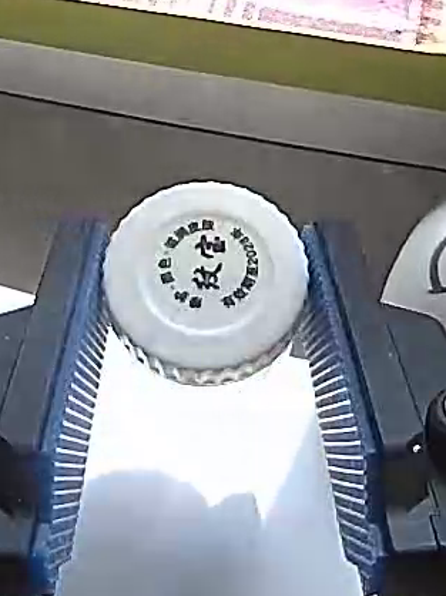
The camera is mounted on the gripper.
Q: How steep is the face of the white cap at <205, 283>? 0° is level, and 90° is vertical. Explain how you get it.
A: Normal (right, down, forward): x=-0.01, y=-0.27, z=-0.96
Up: x=-0.07, y=-0.37, z=-0.93
Result: 7°
